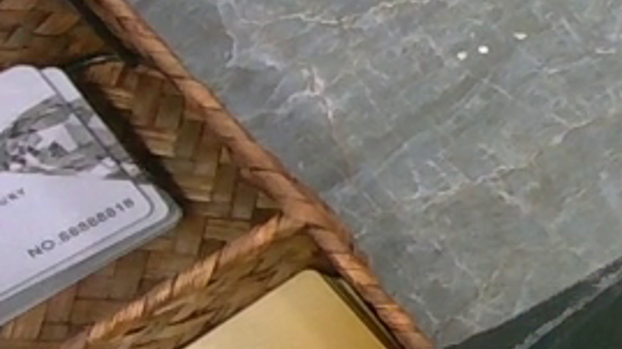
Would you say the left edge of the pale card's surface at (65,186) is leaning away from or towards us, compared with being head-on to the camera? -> Away.
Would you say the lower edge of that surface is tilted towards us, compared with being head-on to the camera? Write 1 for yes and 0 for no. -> 1
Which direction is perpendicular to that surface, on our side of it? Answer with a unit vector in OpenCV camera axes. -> (-0.11, -0.26, -0.96)
